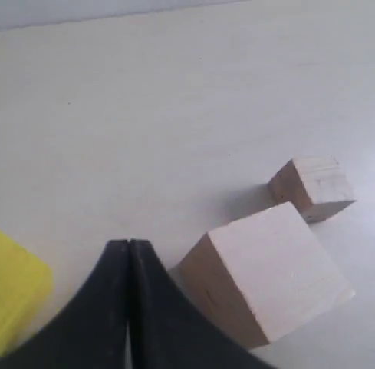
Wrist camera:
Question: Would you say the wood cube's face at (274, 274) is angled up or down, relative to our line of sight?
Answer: Up.

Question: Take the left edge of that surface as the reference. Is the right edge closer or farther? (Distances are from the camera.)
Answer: Farther.

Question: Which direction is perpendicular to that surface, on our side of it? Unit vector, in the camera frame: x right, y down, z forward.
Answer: [0.29, -0.48, -0.83]

